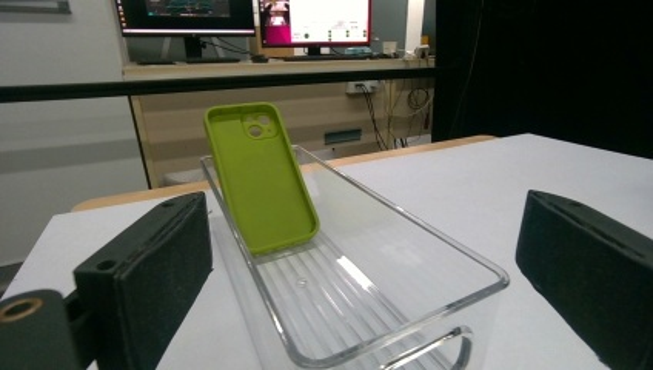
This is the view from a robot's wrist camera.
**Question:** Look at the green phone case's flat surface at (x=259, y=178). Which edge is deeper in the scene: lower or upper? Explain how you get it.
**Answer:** Normal (right, down, forward): (0.27, -0.47, -0.84)
Result: the upper edge

